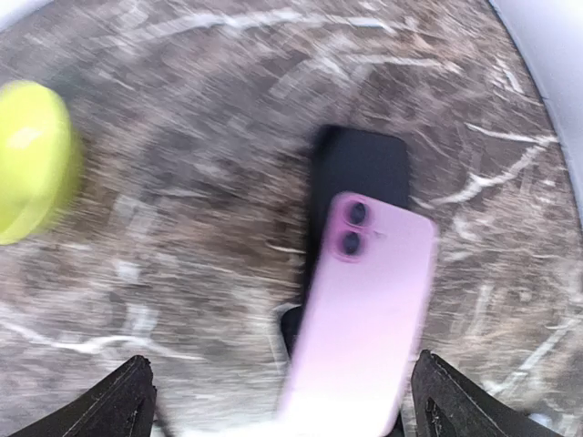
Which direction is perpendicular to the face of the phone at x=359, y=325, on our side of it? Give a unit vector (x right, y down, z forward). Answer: x=0.13, y=-0.19, z=-0.97
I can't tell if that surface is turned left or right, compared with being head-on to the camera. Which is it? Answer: right
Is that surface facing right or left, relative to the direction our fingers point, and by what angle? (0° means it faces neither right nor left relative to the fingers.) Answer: 8 deg right
